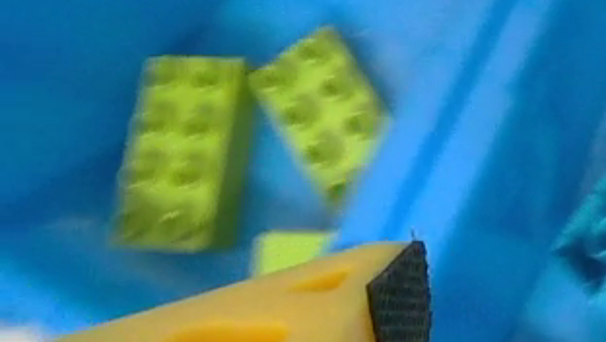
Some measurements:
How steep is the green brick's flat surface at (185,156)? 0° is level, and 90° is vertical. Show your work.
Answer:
Normal (right, down, forward): (-0.42, -0.09, -0.90)
Up: (-0.45, -0.11, -0.89)
Result: 2°.
